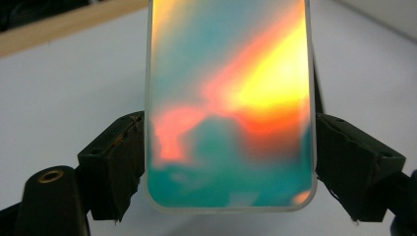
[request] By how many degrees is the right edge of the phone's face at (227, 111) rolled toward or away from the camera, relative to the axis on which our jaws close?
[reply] Toward by 2 degrees
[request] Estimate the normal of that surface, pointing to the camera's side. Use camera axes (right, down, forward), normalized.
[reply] (-0.04, -0.04, -1.00)
